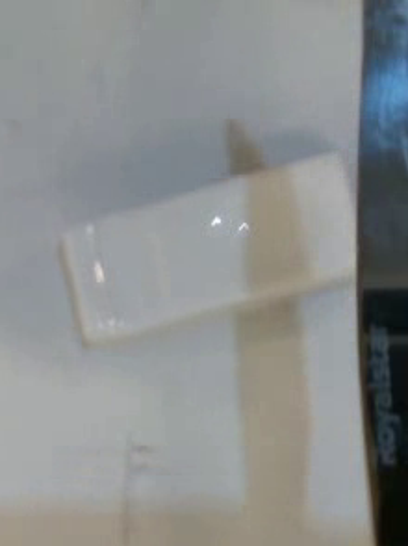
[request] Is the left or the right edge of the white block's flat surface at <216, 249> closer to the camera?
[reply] The right edge
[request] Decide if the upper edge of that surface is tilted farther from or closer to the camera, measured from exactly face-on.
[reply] Farther
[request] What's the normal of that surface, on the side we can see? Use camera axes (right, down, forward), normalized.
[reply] (-0.17, -0.12, -0.98)
